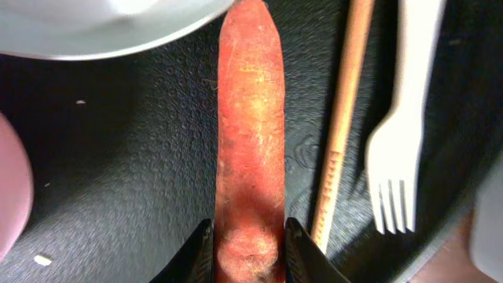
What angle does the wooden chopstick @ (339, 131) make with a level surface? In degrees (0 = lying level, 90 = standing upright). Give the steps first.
Ends: lower (317, 250); upper (363, 0)
Axis, upper to lower (right, down, forward): (-0.11, 0.97, 0.22)
Up: (0.10, 0.24, -0.97)
Result: 0 degrees

